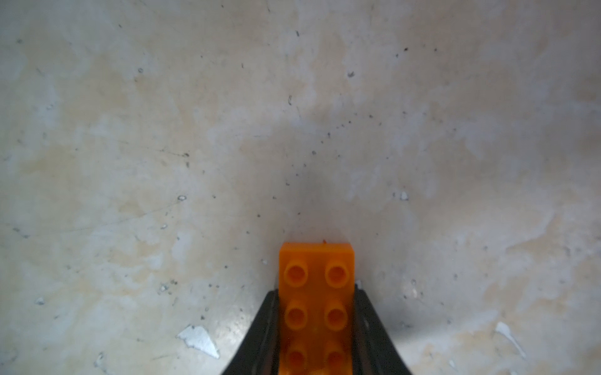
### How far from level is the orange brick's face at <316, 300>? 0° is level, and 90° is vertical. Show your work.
Normal (right, down, forward): x=-0.05, y=-0.02, z=-1.00
Up: x=-0.03, y=0.10, z=-0.99
Result: 7°

